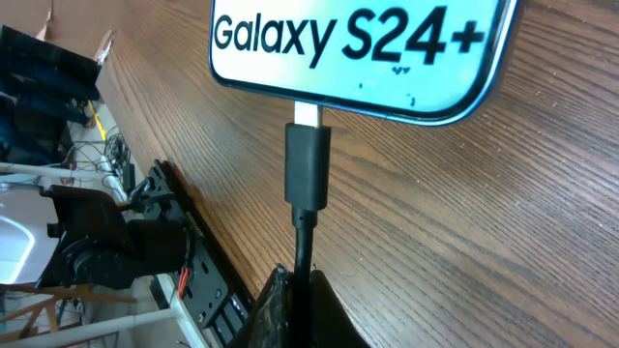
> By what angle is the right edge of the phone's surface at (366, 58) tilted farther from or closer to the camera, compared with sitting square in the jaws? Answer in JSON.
{"direction": "closer", "degrees": 38}
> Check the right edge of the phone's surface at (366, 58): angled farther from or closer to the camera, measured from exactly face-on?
closer
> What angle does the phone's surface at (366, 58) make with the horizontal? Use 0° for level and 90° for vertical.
14°
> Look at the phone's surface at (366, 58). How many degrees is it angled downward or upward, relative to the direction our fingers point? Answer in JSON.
{"direction": "up", "degrees": 17}
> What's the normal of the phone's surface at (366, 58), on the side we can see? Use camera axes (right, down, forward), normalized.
x=-0.61, y=0.11, z=-0.78
